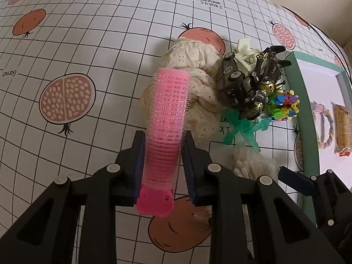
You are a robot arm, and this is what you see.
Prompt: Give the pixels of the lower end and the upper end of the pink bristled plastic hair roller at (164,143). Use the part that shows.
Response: (153,216) and (173,68)

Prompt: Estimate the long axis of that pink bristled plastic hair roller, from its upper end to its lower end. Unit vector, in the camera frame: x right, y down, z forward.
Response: x=-0.14, y=0.97, z=0.21

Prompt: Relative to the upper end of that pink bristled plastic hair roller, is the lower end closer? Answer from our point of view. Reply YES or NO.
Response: NO

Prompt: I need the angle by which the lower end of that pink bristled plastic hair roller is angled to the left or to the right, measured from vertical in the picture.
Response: 8° left

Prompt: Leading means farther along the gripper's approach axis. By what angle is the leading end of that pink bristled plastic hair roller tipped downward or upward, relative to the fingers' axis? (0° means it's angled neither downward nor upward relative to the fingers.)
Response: 75° up

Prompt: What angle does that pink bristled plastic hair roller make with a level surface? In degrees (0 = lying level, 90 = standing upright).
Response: 25°

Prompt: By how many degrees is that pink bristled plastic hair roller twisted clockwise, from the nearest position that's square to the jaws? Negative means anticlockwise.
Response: 7

